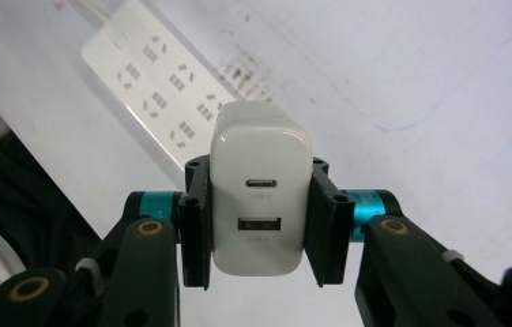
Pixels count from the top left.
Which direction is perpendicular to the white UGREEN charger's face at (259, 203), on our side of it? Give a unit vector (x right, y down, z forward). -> [0.10, 0.30, -0.95]
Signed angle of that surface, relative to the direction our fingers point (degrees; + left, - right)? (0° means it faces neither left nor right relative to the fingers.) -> 1
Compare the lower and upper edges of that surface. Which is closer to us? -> upper
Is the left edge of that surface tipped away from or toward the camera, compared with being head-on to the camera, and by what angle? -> toward by 7°
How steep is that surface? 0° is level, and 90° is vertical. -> 20°
